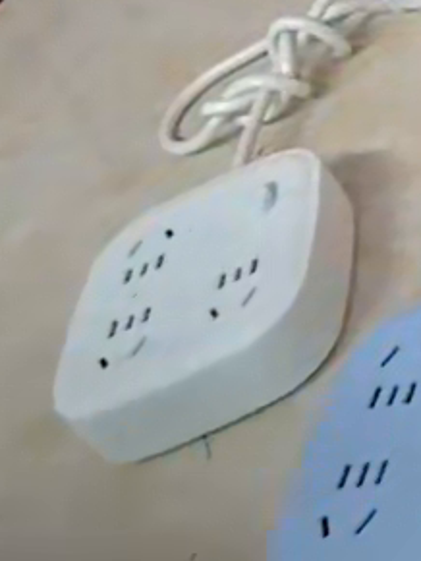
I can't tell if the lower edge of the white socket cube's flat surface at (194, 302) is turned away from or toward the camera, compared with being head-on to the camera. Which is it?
toward the camera

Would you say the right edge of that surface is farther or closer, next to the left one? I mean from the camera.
closer

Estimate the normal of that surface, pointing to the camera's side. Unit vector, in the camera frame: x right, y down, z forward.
x=-0.56, y=-0.63, z=-0.54

